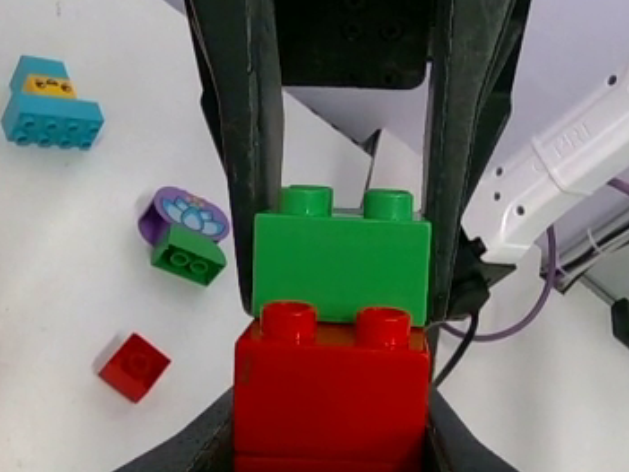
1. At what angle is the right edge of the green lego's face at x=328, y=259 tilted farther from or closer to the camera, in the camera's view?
Farther from the camera by 2°.
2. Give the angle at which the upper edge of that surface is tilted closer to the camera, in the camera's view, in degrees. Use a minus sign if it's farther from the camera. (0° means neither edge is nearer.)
2
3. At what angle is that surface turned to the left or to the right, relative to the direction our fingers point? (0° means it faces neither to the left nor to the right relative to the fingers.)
To the right by 7°.
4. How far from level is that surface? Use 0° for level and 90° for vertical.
53°.
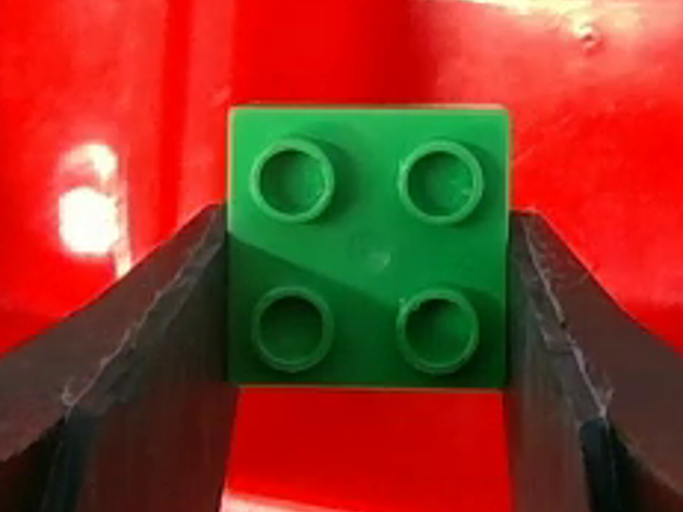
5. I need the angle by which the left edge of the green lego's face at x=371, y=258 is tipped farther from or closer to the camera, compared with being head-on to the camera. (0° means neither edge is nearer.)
Farther from the camera by 3°.
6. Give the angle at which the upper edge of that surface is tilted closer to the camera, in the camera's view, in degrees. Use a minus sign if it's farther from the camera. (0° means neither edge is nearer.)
2
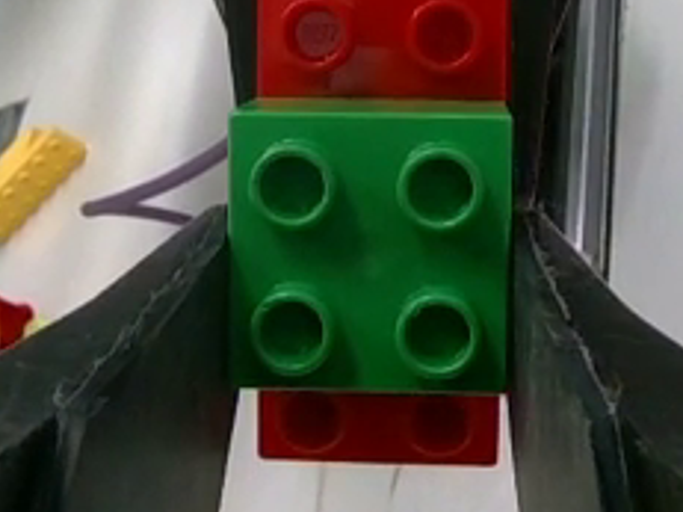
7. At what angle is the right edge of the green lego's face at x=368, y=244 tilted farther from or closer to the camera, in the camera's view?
Closer to the camera by 3°.
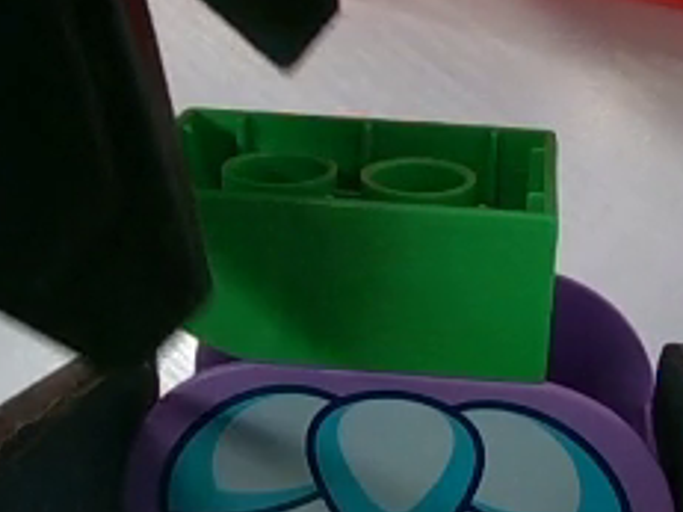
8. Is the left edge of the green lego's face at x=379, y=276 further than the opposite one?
Yes.
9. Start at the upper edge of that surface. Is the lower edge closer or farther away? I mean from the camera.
Farther away.
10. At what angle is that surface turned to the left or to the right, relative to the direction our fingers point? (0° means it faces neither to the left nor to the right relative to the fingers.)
To the left by 7°.
